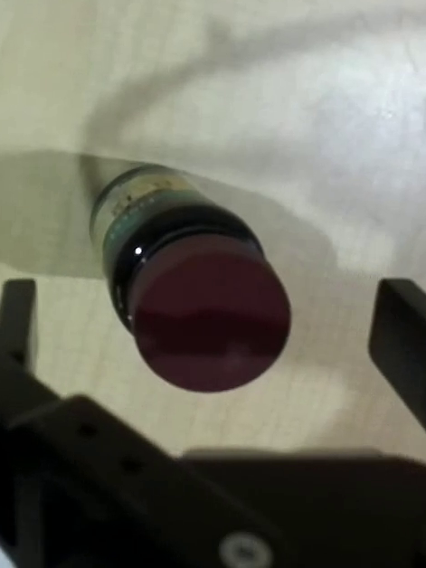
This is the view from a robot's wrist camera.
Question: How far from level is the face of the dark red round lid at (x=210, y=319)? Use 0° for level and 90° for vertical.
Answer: 2°.

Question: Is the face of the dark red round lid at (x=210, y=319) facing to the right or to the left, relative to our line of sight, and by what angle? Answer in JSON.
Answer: {"direction": "right", "degrees": 15}

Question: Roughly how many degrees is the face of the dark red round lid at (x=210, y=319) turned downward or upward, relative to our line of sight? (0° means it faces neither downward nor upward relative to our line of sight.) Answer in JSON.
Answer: {"direction": "down", "degrees": 24}

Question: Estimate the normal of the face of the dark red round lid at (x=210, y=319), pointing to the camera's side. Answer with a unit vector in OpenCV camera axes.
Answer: x=0.24, y=0.35, z=-0.90

